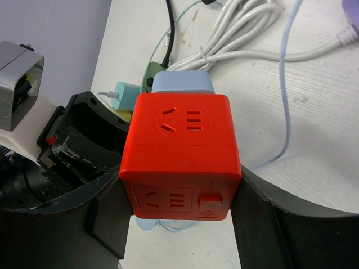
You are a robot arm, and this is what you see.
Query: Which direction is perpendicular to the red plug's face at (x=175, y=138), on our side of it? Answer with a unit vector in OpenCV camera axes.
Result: x=-0.03, y=-0.61, z=-0.79
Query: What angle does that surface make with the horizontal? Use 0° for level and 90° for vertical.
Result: 54 degrees
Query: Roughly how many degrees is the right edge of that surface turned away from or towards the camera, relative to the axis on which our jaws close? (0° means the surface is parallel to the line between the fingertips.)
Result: towards by 1 degree
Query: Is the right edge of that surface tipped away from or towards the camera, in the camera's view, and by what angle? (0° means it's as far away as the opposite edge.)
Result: towards by 3 degrees
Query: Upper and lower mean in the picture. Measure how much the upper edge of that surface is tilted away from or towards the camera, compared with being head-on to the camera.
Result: away by 37 degrees
